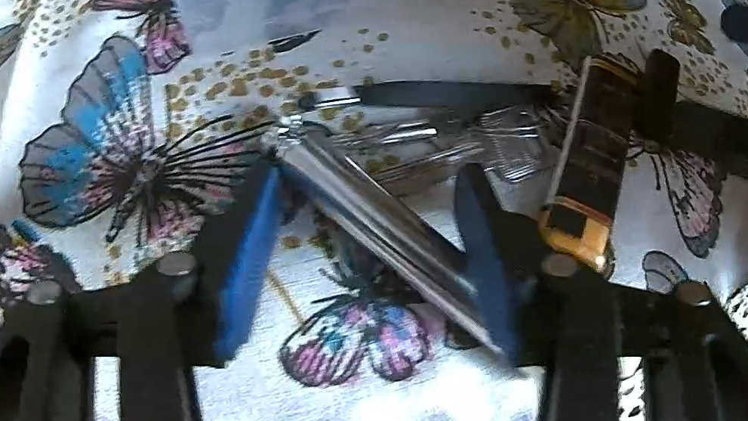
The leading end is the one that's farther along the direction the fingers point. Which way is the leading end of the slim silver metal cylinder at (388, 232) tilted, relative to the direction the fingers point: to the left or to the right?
Left
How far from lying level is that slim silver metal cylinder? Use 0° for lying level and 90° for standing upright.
1 deg
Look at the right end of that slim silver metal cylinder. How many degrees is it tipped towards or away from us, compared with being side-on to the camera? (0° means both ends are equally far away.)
4 deg towards
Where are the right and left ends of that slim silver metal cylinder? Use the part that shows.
(504, 334) and (277, 122)
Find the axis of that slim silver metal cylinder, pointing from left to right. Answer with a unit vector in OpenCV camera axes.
[0.71, 0.69, -0.12]
